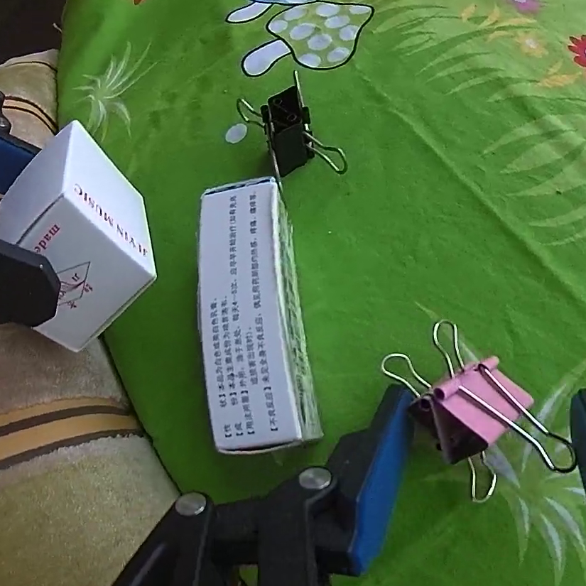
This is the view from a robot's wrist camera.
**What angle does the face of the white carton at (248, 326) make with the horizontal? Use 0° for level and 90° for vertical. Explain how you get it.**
Normal (right, down, forward): [-0.22, -0.30, -0.93]
Up: [-0.24, -0.30, -0.92]
Result: 1 degree

